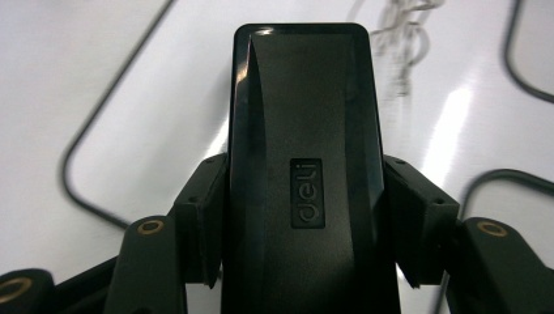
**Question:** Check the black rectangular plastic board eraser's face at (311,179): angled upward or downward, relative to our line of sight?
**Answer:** Up.

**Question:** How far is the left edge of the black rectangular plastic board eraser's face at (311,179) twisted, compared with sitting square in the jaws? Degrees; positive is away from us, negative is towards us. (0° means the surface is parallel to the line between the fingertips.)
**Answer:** 0

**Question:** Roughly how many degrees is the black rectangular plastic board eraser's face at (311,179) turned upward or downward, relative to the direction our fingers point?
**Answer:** 34 degrees up.

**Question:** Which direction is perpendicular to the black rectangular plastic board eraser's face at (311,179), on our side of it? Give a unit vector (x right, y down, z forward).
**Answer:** x=0.01, y=-0.29, z=-0.96

